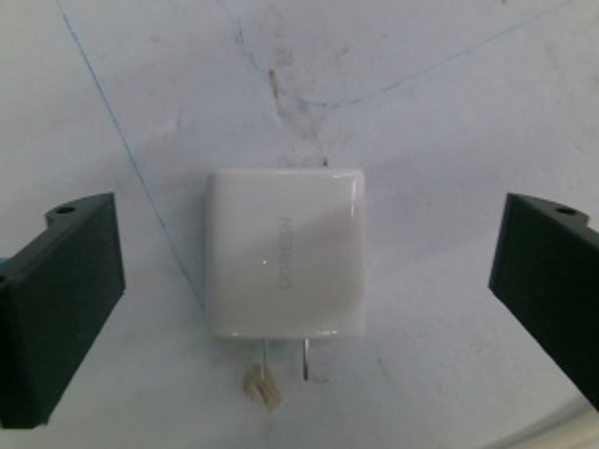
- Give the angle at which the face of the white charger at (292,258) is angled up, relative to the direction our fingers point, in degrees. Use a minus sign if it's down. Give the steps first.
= Normal (right, down, forward): (0.04, -0.03, -1.00)
Fingers: (-0.07, -0.33, 0.94)
Result: 21
